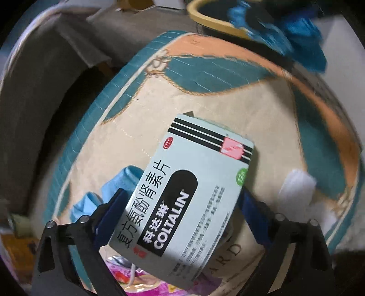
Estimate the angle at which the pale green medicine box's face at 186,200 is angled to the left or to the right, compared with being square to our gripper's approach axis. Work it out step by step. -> Normal (right, down, forward): [-0.11, -0.40, -0.91]
Fingers: [-0.01, -0.25, 0.97]
Result: 9 degrees to the left.
